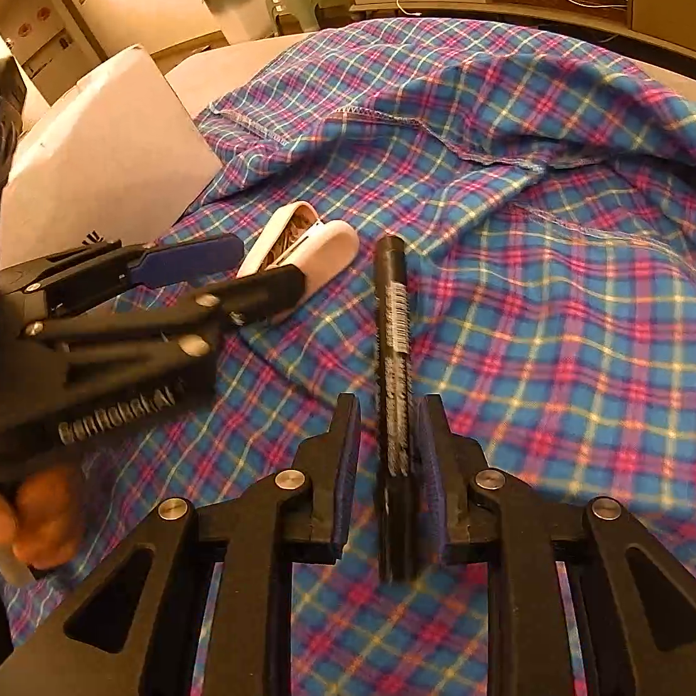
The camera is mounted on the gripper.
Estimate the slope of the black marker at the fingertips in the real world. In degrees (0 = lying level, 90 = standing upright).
2 deg.
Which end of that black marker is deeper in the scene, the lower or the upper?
The upper end.
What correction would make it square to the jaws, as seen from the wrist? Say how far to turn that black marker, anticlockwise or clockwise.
Turn it clockwise by 1 deg.
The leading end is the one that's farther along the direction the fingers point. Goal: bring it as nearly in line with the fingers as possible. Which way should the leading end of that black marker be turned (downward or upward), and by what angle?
Turn it downward by 46 deg.
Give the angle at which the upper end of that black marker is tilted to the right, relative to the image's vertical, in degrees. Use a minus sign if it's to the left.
-1
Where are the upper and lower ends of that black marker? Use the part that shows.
[390, 235] and [398, 581]
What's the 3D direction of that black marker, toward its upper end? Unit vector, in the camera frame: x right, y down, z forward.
(0.03, -0.92, 0.38)
